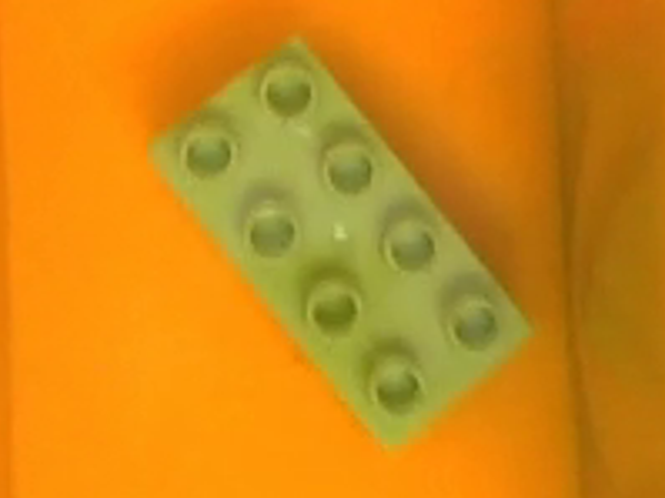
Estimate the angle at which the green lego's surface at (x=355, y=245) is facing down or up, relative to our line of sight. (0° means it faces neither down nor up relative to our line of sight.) 2 degrees up
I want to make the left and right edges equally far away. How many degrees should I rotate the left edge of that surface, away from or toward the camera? Turn it 3 degrees away from the camera
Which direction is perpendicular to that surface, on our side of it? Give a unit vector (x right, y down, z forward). [0.03, -0.03, -1.00]
